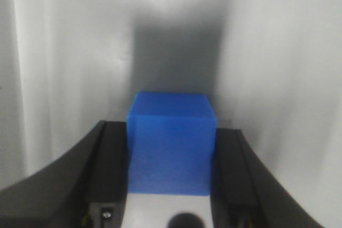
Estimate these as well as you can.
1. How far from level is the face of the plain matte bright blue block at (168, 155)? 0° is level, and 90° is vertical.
9°
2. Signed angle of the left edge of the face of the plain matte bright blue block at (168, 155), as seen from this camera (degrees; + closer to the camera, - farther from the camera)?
3
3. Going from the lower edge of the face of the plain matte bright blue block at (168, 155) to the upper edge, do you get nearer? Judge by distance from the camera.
Yes
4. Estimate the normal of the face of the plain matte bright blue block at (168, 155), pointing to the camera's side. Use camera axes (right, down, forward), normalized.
x=0.06, y=0.20, z=-0.98
